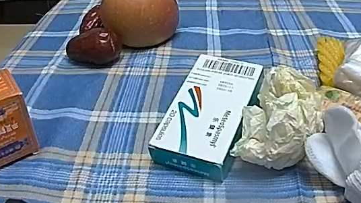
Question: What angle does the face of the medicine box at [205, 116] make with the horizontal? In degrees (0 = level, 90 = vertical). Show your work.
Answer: Normal (right, down, forward): x=-0.15, y=-0.68, z=-0.72
Up: x=-0.05, y=-0.83, z=-0.55
Result: 14°

